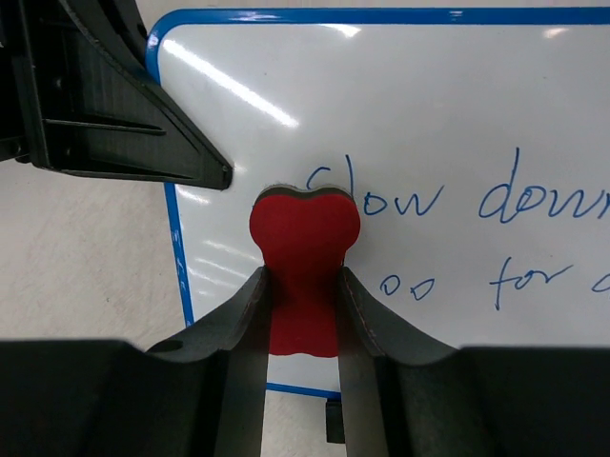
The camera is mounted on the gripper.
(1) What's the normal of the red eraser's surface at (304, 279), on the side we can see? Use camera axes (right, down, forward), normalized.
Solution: [0.02, 0.47, -0.88]
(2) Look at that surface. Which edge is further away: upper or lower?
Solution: the lower edge
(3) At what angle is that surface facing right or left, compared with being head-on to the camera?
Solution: right by 1°
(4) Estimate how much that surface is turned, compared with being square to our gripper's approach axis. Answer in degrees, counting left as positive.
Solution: -1
